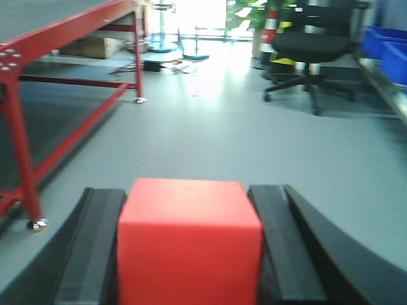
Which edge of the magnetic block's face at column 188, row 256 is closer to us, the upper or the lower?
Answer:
upper
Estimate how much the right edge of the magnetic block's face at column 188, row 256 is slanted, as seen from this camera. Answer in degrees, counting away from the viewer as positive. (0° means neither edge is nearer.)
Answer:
1
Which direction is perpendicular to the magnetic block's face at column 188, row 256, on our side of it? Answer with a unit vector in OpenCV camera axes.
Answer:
x=0.06, y=0.28, z=-0.96
